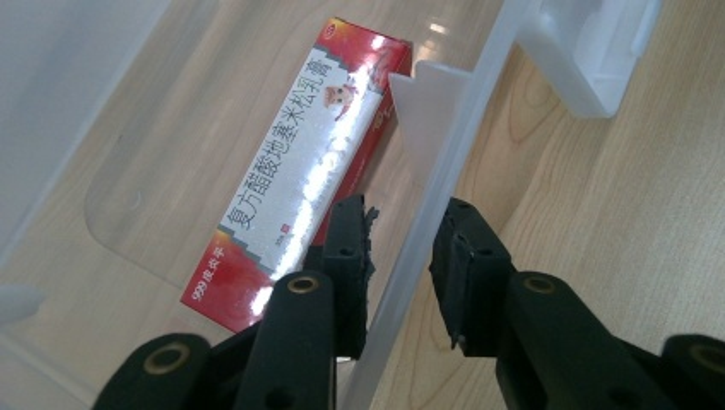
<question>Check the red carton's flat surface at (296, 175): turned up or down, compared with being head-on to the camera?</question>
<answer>up</answer>
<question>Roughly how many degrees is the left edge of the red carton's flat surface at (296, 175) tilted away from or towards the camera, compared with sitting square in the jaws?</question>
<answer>away by 7°</answer>
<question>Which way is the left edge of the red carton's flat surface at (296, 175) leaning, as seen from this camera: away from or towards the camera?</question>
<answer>away</answer>
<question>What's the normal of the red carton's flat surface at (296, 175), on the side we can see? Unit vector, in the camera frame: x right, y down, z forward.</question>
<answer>(-0.13, -0.19, -0.97)</answer>
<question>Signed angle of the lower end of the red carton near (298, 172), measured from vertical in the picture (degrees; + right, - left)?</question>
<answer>-30</answer>
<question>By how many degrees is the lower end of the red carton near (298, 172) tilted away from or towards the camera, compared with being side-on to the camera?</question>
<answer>towards by 7°</answer>
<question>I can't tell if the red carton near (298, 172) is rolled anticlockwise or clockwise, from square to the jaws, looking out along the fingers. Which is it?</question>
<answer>clockwise</answer>
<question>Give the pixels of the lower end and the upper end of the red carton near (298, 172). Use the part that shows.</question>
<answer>(212, 320) and (384, 26)</answer>
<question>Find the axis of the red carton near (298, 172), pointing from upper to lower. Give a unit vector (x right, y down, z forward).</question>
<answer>(-0.48, 0.87, -0.12)</answer>
